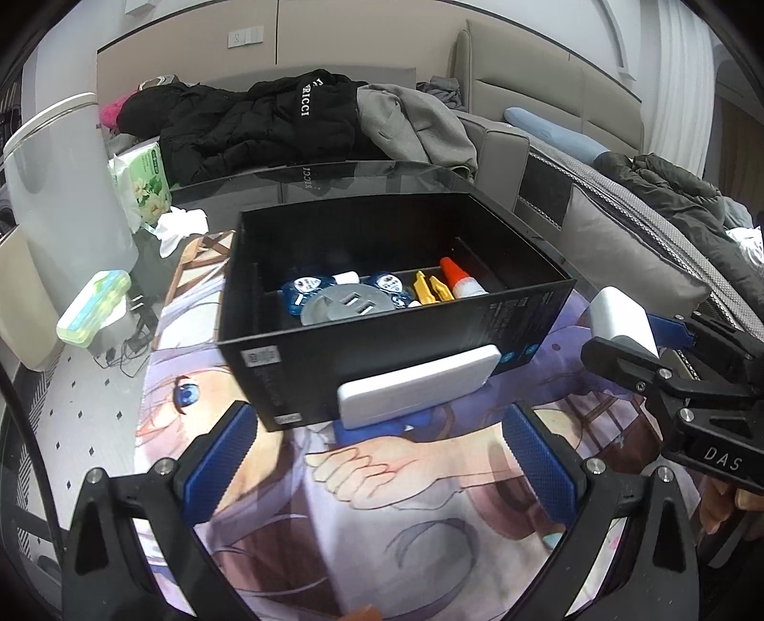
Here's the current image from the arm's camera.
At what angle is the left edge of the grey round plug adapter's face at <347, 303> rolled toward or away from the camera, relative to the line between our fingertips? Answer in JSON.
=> {"direction": "toward", "degrees": 1}
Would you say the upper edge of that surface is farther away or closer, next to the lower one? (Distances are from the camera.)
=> farther away
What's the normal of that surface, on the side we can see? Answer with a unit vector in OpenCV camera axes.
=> x=0.03, y=-0.75, z=-0.66
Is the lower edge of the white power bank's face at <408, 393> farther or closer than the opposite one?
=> farther
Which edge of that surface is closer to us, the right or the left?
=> left
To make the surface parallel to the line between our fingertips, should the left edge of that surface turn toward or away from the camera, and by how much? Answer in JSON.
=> {"turn": "away", "degrees": 18}
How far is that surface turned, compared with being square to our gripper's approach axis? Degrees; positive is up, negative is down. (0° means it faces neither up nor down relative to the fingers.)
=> -28
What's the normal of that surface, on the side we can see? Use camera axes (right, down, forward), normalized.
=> x=0.32, y=0.64, z=-0.70
